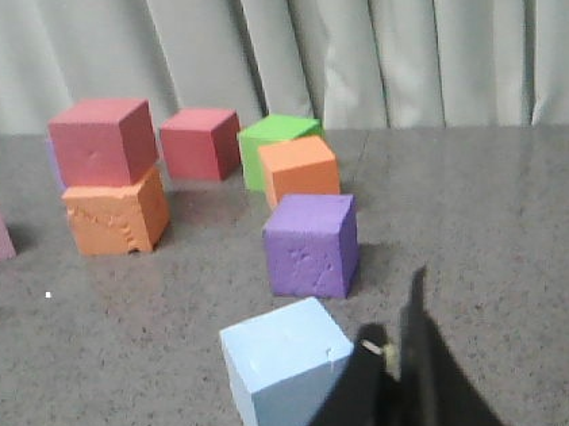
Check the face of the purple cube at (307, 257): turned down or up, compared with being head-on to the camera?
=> Down.
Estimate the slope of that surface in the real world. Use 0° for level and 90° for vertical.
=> 88 degrees.
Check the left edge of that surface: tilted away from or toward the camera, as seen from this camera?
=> Away.
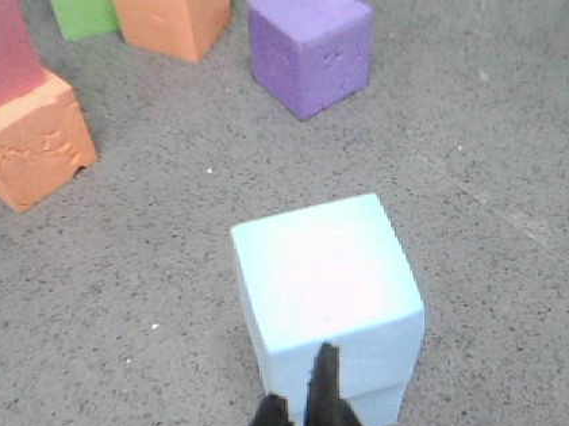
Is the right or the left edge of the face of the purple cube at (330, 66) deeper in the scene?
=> Right.
